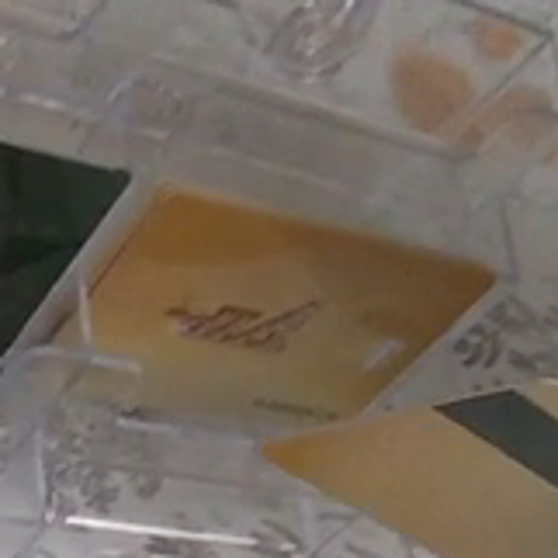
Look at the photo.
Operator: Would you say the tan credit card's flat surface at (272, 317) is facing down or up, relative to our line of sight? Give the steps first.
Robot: Normal (right, down, forward): x=0.33, y=0.71, z=-0.62
Result: down
